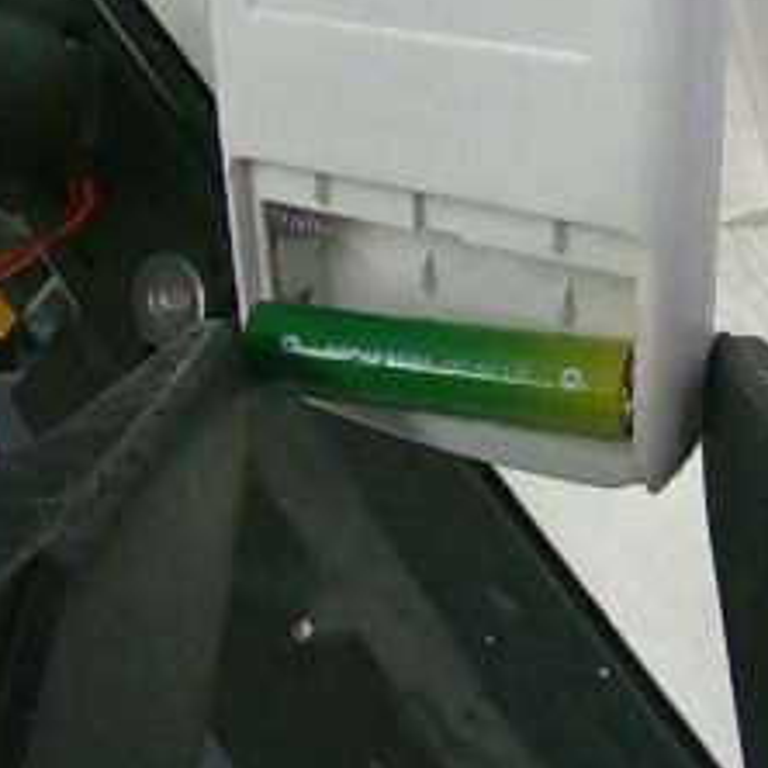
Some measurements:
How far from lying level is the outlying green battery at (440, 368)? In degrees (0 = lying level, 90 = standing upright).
12°
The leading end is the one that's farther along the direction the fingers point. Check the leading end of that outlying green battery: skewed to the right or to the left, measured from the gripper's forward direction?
left
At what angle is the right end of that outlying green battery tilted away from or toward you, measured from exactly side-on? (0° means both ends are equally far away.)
toward by 23°
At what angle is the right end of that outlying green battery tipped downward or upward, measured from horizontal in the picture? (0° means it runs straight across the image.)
down by 8°
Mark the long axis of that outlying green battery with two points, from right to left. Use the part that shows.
(635, 396) and (244, 340)
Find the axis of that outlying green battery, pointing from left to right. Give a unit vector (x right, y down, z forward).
x=0.90, y=0.14, z=-0.42
